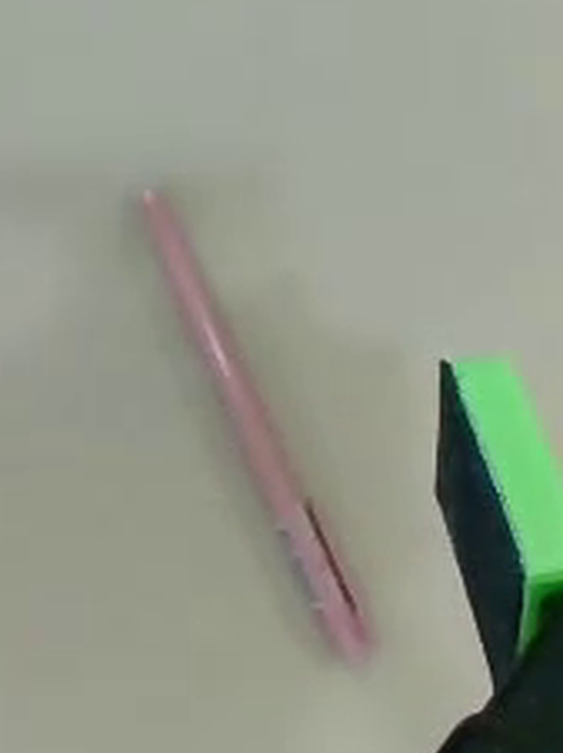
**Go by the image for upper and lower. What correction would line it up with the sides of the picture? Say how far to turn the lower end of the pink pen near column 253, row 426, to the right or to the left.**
turn it 25° left

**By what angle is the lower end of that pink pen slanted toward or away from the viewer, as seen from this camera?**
6° away

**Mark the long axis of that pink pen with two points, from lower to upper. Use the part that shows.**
column 360, row 660 and column 145, row 192

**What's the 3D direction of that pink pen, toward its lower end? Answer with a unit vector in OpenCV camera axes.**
x=0.42, y=0.91, z=0.07

